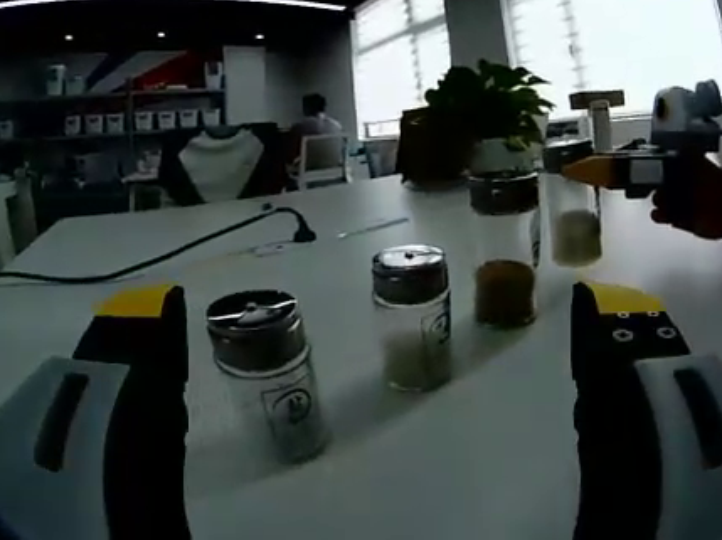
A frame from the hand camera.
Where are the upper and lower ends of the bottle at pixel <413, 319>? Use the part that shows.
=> <405, 245> and <421, 391>
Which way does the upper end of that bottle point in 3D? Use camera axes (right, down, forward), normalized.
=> (-0.12, -0.95, -0.27)
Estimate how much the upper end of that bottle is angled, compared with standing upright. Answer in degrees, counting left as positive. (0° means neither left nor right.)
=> 2
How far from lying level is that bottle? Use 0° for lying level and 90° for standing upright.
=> 85 degrees
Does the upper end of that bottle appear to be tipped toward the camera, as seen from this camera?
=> Yep
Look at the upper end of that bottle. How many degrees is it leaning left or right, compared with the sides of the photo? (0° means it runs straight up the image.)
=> Left by 6 degrees
